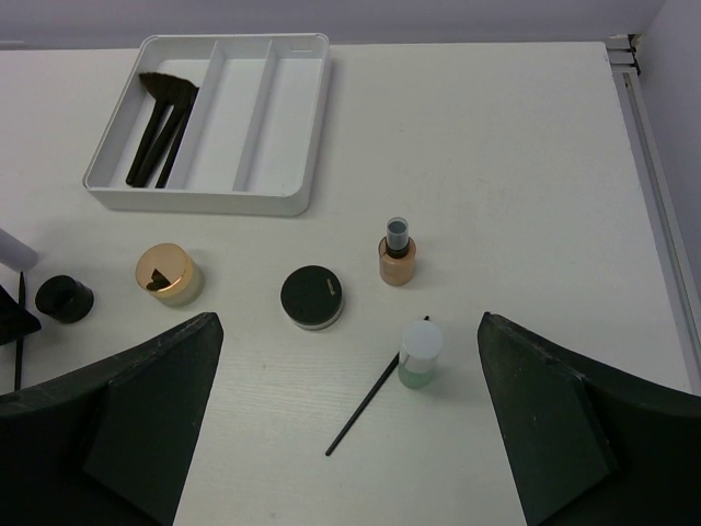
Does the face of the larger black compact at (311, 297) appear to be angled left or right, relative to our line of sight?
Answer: left
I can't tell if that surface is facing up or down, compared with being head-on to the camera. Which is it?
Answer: up
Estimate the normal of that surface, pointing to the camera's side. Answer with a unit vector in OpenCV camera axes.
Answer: x=-0.10, y=-0.39, z=-0.92
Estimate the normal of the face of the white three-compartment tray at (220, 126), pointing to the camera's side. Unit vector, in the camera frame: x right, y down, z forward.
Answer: x=-0.05, y=-0.44, z=-0.90
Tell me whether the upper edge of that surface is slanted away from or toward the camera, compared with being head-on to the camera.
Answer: away
